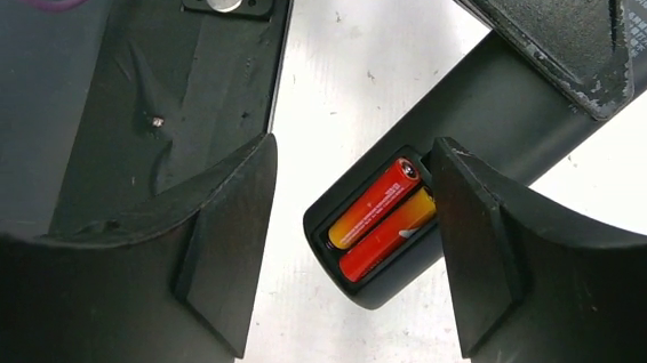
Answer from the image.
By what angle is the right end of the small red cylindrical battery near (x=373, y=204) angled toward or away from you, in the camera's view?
Toward me by 26 deg
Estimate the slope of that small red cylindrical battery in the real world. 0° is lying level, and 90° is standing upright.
29 deg
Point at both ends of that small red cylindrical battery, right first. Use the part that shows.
(x=413, y=165) and (x=332, y=244)
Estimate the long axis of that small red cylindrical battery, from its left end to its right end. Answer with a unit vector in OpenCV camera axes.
(0.62, -0.63, -0.46)
